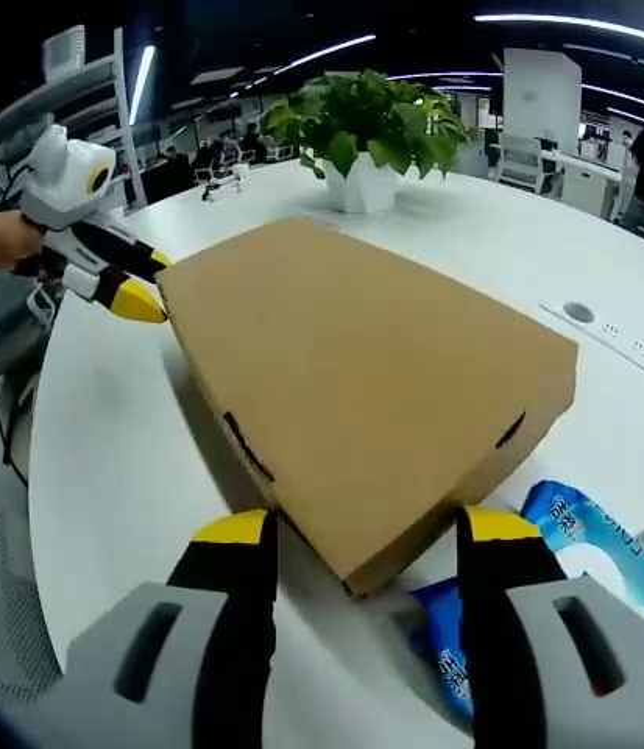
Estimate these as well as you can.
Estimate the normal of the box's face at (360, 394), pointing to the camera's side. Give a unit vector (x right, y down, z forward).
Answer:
x=-0.16, y=-0.71, z=-0.68
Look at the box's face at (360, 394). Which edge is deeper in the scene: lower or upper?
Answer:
The upper edge
